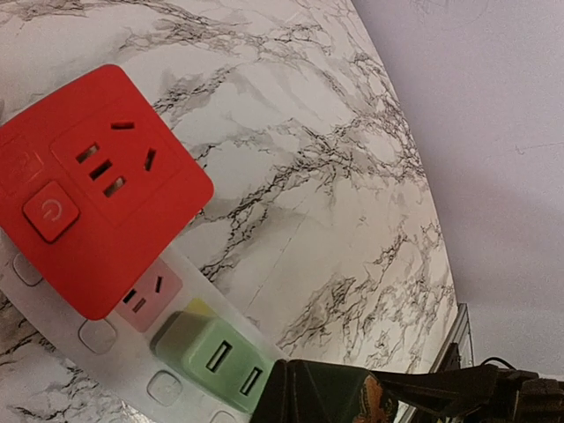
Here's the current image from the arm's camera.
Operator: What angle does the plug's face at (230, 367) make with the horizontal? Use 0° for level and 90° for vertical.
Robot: 2 degrees
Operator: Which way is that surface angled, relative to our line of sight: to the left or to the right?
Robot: right
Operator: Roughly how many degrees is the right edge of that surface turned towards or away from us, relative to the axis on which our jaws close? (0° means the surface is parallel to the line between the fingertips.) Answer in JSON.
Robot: {"direction": "away", "degrees": 41}
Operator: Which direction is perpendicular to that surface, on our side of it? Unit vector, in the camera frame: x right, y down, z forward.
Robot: [0.63, -0.23, -0.74]
